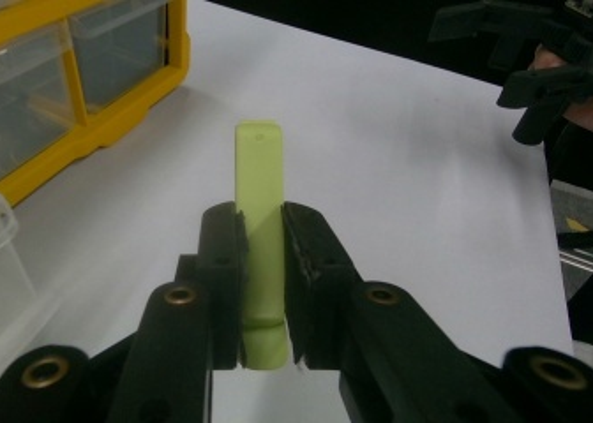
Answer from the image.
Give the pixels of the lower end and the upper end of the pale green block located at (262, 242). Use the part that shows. (267, 369) and (257, 121)
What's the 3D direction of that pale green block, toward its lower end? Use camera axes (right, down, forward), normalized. (0.05, 0.99, -0.14)
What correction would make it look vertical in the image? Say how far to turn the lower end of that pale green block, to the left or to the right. turn it left by 2°
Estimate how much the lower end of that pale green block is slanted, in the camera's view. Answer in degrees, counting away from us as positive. -4
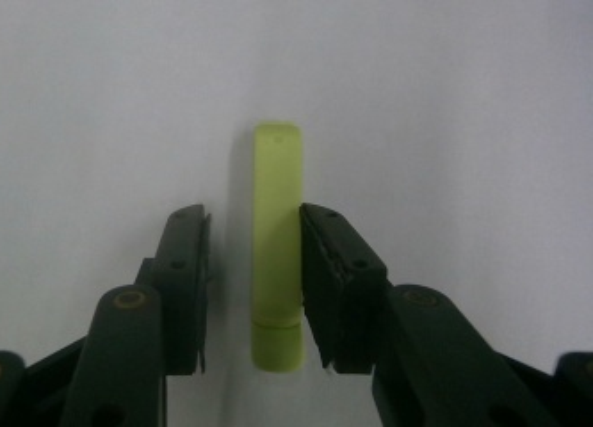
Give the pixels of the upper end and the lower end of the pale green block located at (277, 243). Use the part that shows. (277, 123) and (277, 370)
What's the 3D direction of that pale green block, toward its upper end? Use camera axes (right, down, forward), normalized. (-0.01, -0.97, 0.23)
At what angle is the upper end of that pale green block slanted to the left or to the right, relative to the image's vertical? 0°
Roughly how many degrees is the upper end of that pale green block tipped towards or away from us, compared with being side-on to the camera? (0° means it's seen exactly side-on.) away by 10°
